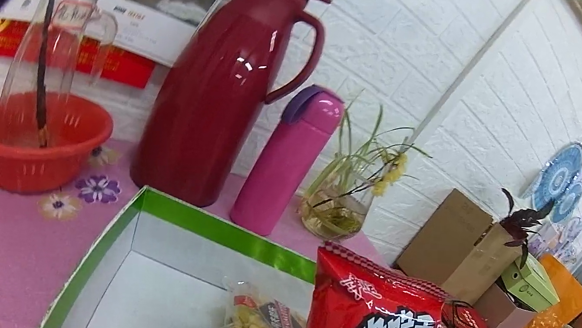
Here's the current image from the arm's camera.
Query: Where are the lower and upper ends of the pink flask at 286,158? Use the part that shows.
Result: 247,229 and 330,91
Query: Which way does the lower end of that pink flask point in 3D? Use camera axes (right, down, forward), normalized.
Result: [-0.48, 0.83, 0.29]
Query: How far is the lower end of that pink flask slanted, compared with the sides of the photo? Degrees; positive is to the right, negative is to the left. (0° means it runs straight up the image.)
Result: -31
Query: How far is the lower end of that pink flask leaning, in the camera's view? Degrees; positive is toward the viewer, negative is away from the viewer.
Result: -17
